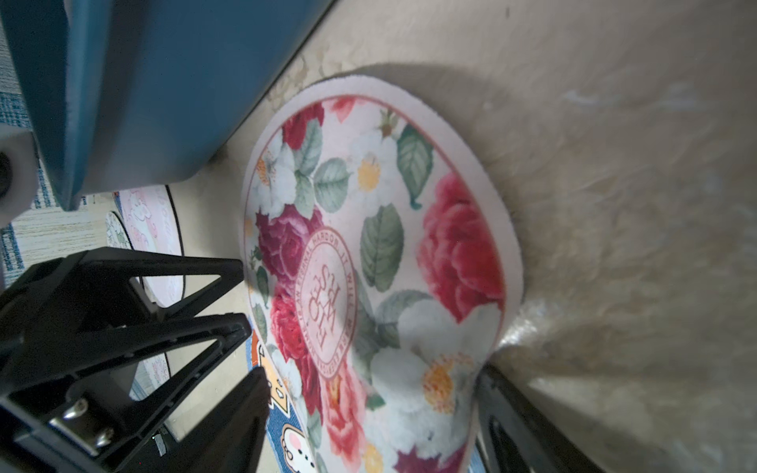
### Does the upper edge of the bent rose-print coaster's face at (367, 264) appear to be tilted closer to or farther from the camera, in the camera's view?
Closer to the camera.

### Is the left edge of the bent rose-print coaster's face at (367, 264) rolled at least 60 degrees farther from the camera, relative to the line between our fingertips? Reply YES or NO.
NO

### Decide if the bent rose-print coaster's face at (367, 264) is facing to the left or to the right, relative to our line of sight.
To the left.

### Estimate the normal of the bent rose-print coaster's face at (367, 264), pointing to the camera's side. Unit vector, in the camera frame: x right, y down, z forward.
[-0.60, 0.13, -0.79]

